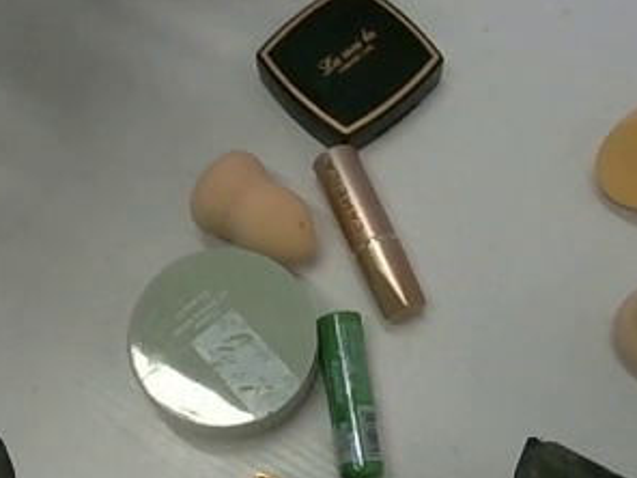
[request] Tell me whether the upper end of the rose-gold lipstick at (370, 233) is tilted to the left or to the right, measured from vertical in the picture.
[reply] left
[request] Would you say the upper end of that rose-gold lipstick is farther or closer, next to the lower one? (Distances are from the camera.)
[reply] farther
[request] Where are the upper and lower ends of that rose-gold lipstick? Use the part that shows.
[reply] (329, 148) and (410, 318)
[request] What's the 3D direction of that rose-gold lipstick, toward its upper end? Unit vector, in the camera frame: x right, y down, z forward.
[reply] [-0.38, -0.85, 0.37]
